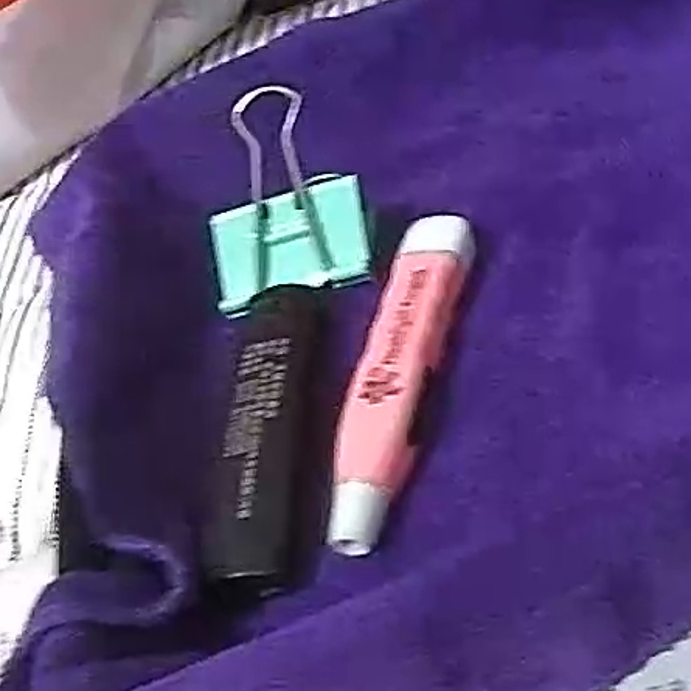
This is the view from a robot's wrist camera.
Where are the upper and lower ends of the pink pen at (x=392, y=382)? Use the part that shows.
(x=449, y=212) and (x=346, y=555)
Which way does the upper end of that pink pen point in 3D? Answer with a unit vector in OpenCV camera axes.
(0.27, -0.76, 0.59)
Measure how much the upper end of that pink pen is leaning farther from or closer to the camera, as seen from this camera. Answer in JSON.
{"direction": "farther", "degrees": 37}
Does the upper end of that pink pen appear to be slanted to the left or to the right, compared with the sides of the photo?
Right.
